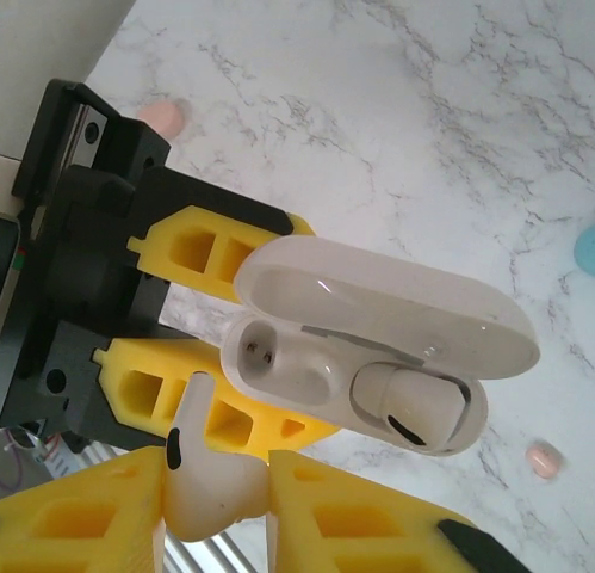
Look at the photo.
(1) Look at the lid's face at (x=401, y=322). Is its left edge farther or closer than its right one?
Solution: farther
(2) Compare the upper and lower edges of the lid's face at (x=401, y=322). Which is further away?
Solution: the lower edge
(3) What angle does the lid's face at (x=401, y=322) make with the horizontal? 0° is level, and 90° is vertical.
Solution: 55 degrees
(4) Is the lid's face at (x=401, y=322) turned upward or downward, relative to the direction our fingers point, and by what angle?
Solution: downward by 24 degrees
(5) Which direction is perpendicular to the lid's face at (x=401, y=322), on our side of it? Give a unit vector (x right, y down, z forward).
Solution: (-0.23, 0.72, -0.65)
